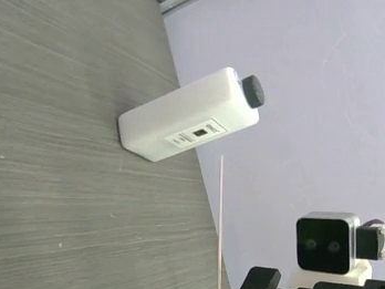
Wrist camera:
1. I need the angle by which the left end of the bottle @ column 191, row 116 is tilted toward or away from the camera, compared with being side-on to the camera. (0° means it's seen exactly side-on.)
21 degrees away.
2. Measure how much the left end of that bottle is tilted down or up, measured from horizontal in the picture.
22 degrees down.
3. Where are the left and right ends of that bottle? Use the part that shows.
column 122, row 144 and column 262, row 88
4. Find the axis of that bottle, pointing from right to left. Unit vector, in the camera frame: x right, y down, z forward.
(-0.87, 0.32, 0.37)
